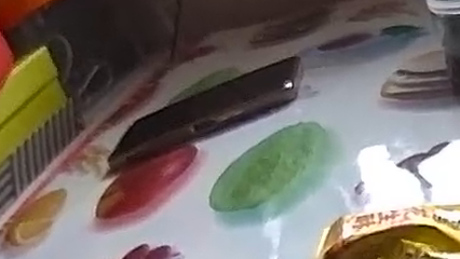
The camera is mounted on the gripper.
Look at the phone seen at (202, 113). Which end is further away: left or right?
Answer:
left
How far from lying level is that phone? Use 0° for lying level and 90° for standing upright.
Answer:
0 deg
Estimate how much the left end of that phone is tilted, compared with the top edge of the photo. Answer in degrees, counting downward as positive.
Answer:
23
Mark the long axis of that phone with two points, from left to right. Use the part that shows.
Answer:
(103, 158) and (304, 73)
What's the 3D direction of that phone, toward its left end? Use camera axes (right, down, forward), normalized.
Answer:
(-0.90, 0.34, 0.29)
